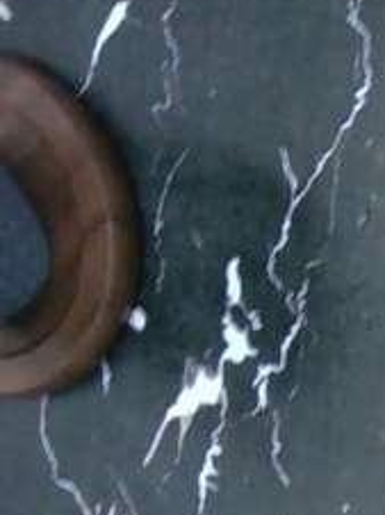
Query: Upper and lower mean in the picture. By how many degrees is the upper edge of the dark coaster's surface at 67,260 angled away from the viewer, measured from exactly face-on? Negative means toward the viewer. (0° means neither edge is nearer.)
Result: 1
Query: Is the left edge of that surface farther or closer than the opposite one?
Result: Farther
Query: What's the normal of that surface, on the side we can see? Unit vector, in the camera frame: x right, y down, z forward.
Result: x=-0.74, y=-0.02, z=-0.67
